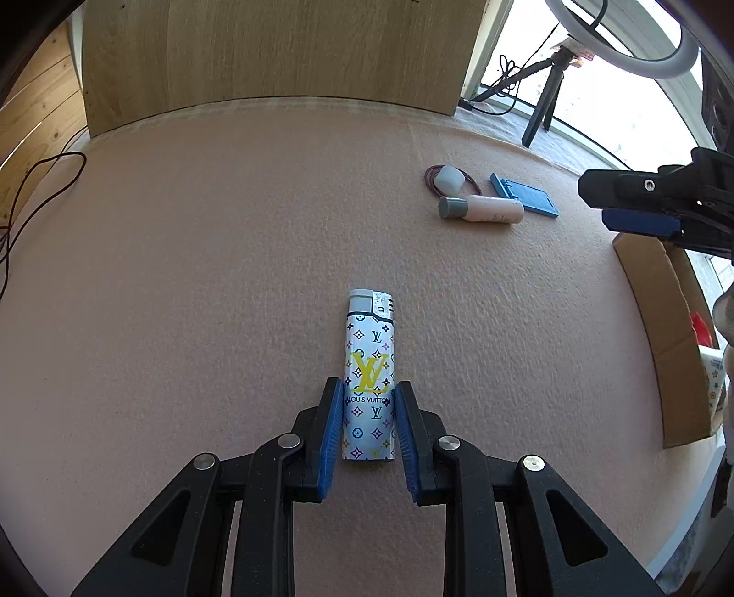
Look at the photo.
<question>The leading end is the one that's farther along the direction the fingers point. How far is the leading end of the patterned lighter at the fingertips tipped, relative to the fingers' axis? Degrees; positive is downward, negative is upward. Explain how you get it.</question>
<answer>Ends: upper (371, 289); lower (366, 460)
Axis, lower to upper (right, down, forward): [0.03, -0.84, 0.54]
Fingers: [-0.01, -0.21, 0.98]
Result: -45</answer>
